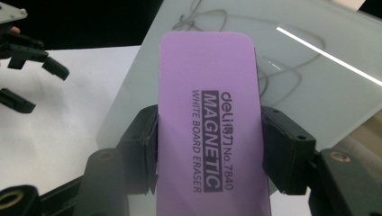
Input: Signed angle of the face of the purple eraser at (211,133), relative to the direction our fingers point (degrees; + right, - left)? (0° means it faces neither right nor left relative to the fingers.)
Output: -1
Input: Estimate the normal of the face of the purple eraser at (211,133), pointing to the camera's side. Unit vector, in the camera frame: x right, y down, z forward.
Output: [0.00, -0.12, -0.99]
